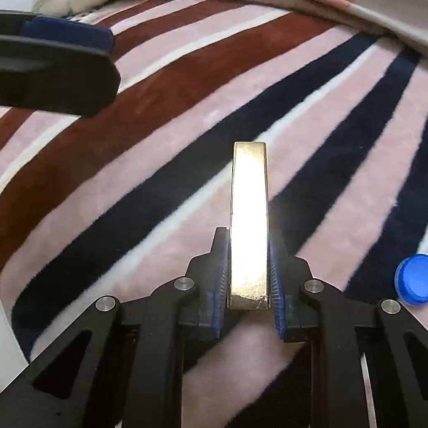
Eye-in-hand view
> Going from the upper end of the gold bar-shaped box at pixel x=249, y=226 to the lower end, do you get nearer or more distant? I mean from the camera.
Nearer.
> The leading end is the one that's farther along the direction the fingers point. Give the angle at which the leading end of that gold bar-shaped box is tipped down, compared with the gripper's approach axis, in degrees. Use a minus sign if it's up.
-44
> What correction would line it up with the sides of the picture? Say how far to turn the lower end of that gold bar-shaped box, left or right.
Turn it 1 degree right.
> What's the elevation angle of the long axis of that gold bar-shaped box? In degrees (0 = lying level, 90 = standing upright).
4 degrees.
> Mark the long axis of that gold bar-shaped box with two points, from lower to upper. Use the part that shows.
x=247, y=309 and x=250, y=141
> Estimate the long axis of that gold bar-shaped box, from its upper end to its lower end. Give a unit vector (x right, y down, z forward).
(-0.08, 0.93, -0.37)
